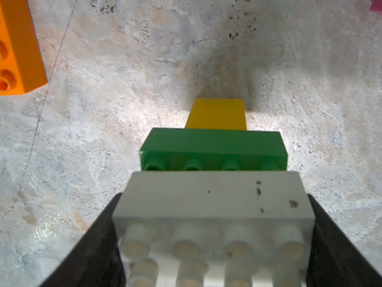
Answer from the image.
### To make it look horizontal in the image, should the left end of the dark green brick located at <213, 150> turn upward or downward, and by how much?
0°

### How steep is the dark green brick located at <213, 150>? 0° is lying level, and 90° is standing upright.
2°

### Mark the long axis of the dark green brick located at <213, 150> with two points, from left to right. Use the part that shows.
<140, 150> and <287, 150>

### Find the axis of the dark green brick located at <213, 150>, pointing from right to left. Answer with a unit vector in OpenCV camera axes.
[-1.00, -0.01, 0.09]

